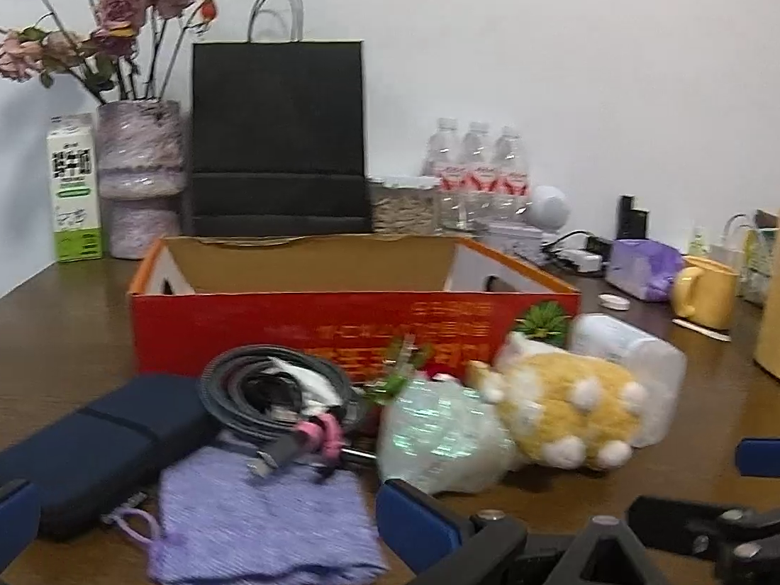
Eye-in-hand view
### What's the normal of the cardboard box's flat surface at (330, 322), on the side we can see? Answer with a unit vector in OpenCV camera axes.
[0.31, 0.28, -0.91]

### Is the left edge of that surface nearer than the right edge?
Yes

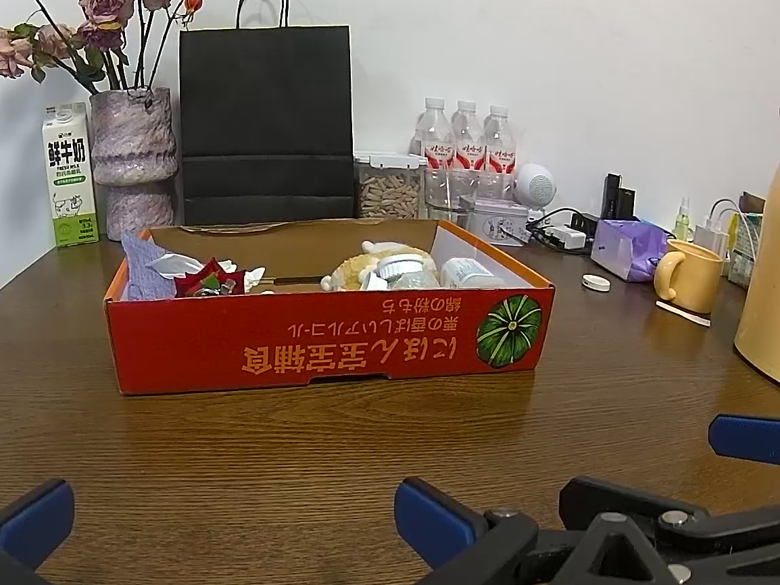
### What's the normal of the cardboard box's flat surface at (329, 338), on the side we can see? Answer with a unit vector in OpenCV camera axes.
[0.31, 0.40, -0.86]

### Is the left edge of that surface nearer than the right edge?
Yes

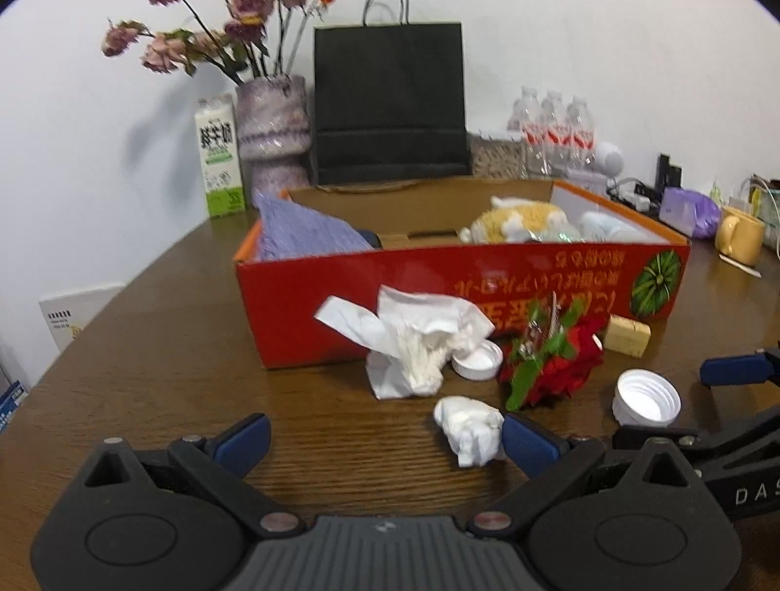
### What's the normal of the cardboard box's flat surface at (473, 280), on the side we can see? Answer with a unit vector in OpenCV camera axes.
[0.14, 0.51, -0.85]

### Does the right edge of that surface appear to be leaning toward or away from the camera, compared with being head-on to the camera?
Away

